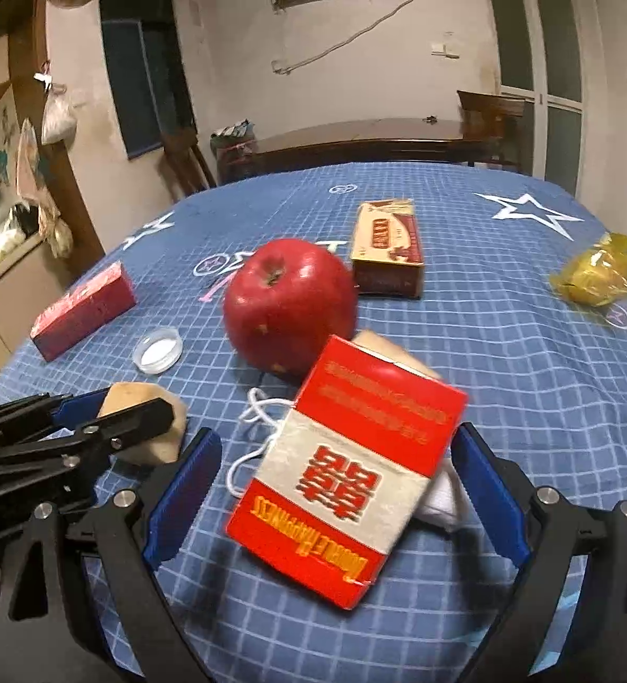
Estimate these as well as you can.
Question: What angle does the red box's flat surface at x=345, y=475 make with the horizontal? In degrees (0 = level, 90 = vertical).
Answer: 24 degrees.

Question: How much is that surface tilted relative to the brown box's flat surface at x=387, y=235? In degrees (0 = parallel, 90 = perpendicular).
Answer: 23 degrees.

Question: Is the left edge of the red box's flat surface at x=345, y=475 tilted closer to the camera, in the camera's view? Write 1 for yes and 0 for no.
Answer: 0

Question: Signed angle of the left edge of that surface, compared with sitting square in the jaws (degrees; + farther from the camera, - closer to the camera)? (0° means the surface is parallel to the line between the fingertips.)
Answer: 15

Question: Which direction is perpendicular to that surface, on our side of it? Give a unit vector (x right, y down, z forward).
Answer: [-0.32, -0.39, -0.86]

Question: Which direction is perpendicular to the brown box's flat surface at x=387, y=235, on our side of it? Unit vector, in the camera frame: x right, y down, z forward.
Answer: [-0.18, -0.71, -0.68]

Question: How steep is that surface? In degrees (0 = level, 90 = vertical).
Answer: 1 degree.

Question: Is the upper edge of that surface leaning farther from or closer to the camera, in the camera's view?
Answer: Farther.

